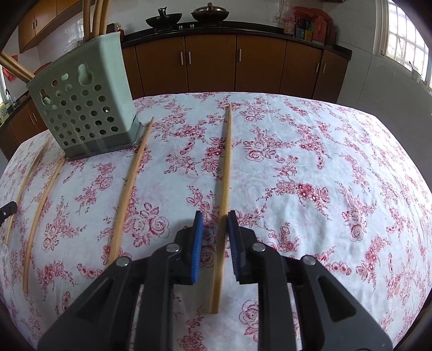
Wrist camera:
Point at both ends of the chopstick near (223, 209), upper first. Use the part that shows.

(230, 103) and (214, 314)

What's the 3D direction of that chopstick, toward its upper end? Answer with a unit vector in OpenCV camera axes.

(0.09, -0.76, 0.64)

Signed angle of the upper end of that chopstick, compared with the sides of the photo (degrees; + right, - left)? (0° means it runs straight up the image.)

4

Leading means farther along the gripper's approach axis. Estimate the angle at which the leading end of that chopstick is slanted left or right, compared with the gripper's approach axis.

7° right

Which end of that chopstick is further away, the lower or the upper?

The upper end

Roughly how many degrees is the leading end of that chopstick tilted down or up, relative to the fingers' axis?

36° up

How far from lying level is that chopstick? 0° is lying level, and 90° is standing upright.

0°

